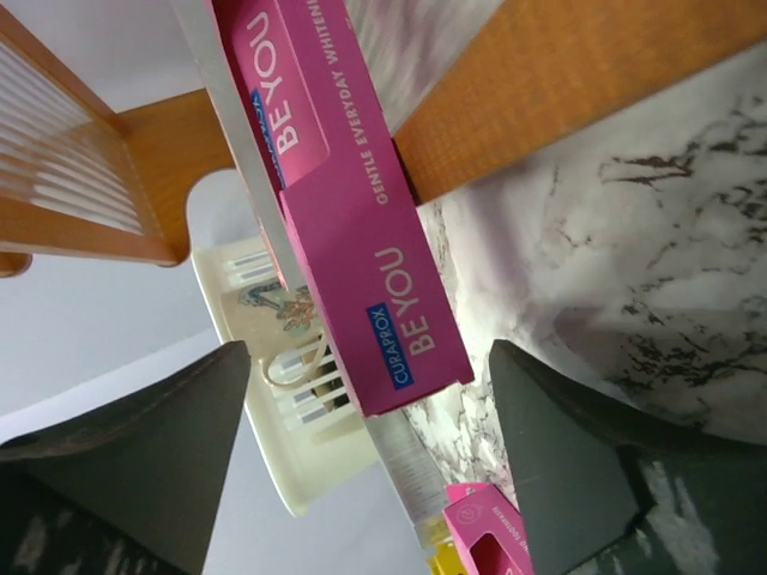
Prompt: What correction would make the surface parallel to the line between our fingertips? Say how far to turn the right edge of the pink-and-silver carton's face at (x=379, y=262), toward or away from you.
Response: Turn it toward me by 7 degrees.

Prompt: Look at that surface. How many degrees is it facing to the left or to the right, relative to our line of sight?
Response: Right by 6 degrees.

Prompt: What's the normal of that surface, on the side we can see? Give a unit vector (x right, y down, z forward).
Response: (0.12, -0.02, -0.99)

